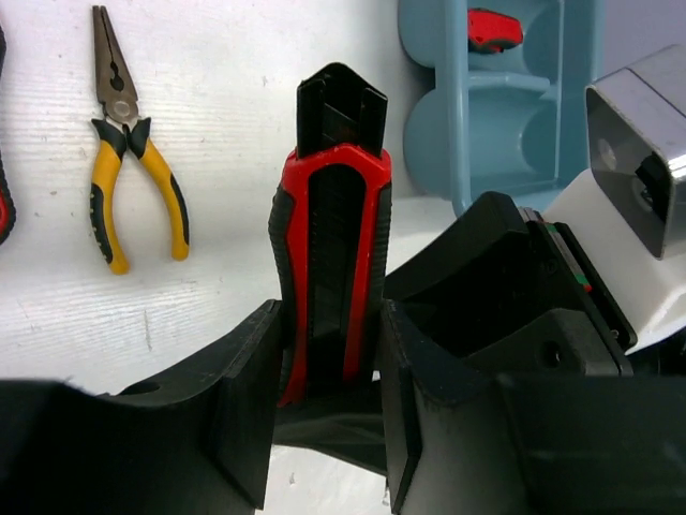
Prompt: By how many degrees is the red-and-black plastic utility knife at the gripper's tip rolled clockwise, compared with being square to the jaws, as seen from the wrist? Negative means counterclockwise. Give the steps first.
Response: Ends: upper (338, 63); lower (329, 406)
Axis, lower to upper (right, down, forward): [0.03, -0.86, -0.51]
Fingers: [0.00, -0.76, 0.64]
Result: 3

